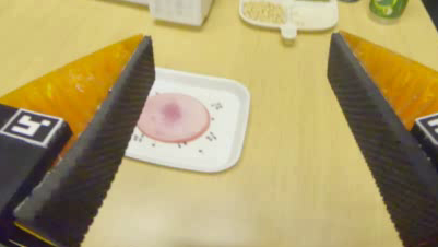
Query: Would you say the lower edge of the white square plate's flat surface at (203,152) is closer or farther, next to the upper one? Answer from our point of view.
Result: Closer.
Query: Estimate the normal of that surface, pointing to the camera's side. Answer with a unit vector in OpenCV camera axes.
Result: x=0.06, y=-0.45, z=-0.89
